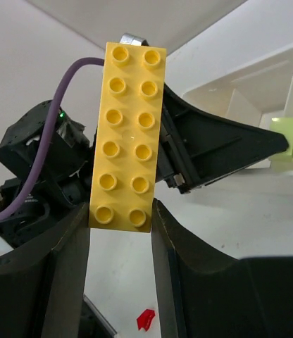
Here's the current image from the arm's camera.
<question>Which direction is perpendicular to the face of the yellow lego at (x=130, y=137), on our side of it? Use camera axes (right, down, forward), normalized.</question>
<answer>(0.02, -0.03, -1.00)</answer>
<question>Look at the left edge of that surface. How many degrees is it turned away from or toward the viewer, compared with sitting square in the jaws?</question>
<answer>2 degrees away.</answer>
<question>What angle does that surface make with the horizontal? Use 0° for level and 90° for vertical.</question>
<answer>63 degrees.</answer>
